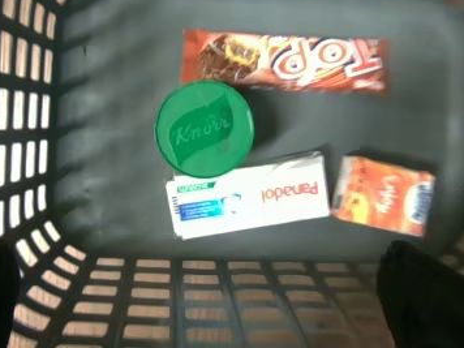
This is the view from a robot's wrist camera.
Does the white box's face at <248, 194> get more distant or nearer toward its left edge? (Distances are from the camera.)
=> Nearer
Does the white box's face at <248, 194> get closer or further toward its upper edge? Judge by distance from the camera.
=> Closer
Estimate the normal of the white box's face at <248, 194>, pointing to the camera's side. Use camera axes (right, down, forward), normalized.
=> (0.15, 0.14, -0.98)
